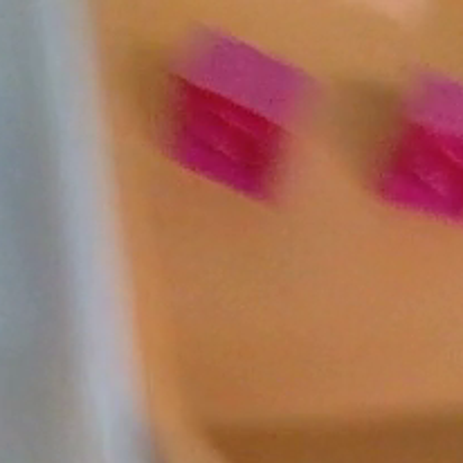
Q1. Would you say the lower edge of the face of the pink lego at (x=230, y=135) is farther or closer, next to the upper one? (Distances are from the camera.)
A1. Farther.

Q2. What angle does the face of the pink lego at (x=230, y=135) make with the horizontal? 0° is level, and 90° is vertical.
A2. 89°.

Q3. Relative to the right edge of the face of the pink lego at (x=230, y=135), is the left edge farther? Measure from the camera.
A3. Yep.

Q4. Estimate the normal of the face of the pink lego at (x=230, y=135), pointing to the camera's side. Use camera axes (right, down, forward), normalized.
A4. x=-0.41, y=0.68, z=-0.61

